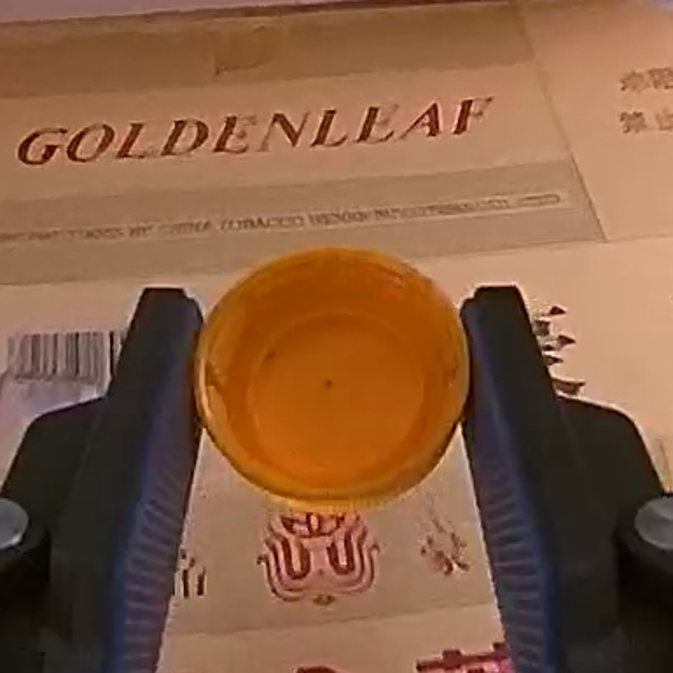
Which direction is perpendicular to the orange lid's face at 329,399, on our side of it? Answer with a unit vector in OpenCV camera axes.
(0.01, -0.30, -0.95)

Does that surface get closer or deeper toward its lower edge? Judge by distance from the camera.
Closer.

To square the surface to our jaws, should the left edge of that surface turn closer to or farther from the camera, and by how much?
Turn it closer to the camera by 1 degree.

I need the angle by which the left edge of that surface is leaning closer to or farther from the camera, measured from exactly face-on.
0 degrees.

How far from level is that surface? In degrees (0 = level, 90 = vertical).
13 degrees.

